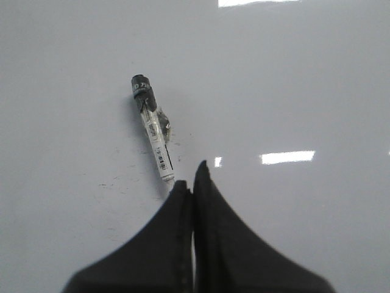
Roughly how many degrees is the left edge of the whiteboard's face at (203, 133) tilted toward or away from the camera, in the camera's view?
Toward by 2°.
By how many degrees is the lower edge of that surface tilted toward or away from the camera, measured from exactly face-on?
Toward by 9°.
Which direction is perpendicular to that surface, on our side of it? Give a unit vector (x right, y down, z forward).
[0.00, -0.11, -0.99]
